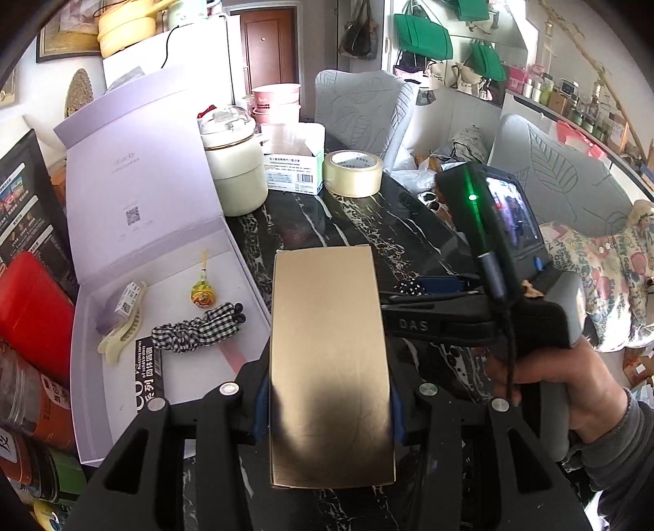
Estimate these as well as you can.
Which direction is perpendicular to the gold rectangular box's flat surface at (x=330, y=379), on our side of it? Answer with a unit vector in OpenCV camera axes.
x=-0.05, y=-0.49, z=-0.87

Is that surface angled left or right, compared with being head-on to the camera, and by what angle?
2 degrees left

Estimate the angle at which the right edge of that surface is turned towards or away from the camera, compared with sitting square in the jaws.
4 degrees towards

